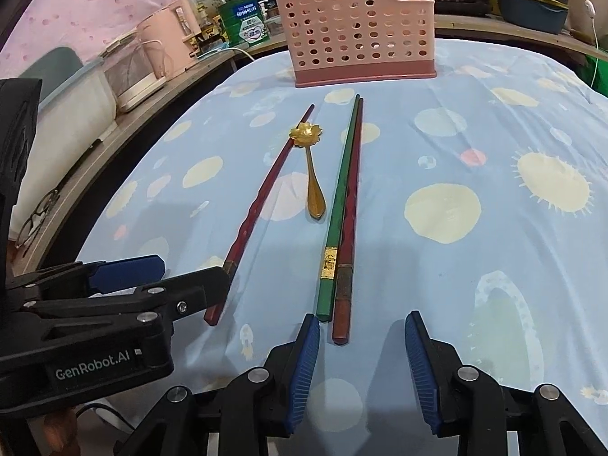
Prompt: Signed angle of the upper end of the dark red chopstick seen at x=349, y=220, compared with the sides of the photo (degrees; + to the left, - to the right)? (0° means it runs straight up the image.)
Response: -5

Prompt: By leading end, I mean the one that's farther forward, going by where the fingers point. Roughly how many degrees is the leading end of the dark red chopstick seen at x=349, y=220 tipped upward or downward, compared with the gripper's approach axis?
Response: up by 40°

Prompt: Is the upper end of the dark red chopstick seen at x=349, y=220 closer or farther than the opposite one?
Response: farther

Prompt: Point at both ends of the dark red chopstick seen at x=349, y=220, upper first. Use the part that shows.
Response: x=361, y=97 and x=339, y=344

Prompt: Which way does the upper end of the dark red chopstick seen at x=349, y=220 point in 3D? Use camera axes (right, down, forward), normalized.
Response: x=0.16, y=-0.77, z=0.62

